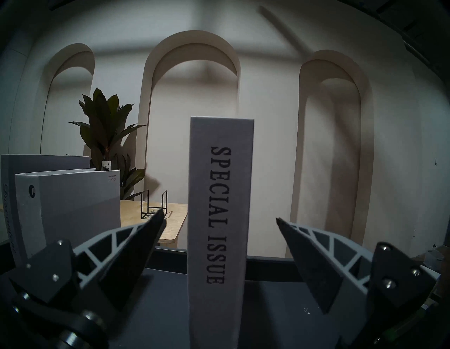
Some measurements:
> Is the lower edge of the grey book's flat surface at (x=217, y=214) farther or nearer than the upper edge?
Farther
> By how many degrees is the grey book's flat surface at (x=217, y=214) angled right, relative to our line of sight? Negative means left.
-2
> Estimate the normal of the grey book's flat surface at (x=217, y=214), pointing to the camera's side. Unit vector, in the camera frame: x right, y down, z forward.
x=0.01, y=0.09, z=-1.00
